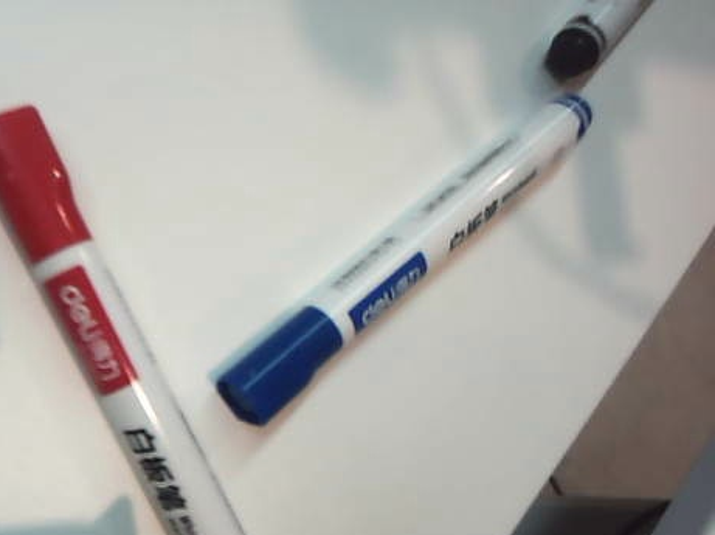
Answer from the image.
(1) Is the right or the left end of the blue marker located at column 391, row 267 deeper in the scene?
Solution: The right end.
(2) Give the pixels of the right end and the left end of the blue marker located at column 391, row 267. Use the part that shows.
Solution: column 585, row 101 and column 228, row 406
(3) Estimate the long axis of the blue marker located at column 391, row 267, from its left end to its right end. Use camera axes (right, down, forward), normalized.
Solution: (0.65, -0.54, 0.53)
